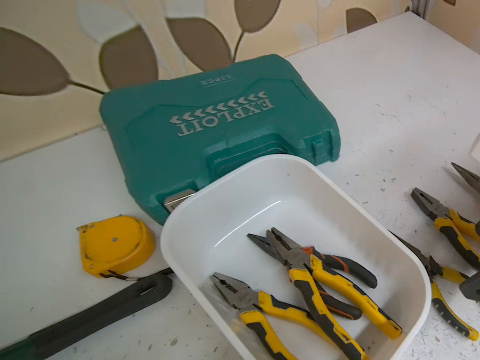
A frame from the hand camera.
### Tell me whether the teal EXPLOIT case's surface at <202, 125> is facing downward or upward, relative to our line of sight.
Up

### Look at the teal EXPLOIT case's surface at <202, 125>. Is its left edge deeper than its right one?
Yes

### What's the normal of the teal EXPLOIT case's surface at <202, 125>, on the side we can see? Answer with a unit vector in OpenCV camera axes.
[-0.25, -0.64, -0.73]

